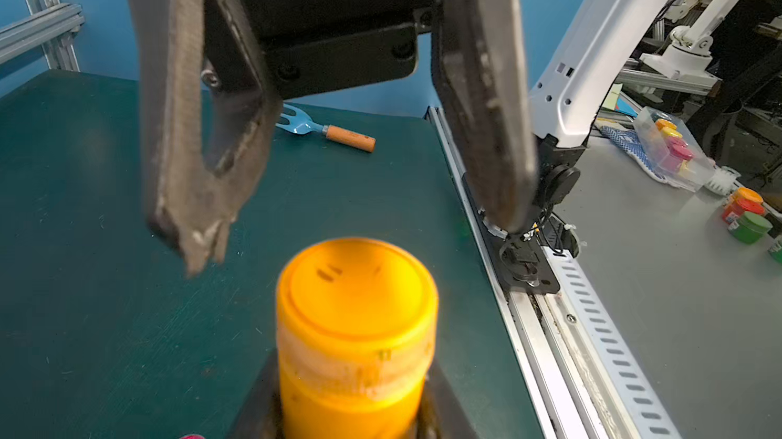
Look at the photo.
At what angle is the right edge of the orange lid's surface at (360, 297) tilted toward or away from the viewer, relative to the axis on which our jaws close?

3 deg away

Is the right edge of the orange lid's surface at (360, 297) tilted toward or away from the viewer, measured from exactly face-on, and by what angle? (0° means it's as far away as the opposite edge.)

5 deg away

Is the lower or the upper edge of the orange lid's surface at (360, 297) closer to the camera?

lower

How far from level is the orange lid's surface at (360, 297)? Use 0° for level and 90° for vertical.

10 deg

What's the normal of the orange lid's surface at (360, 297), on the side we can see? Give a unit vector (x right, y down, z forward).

(0.11, -0.79, -0.61)

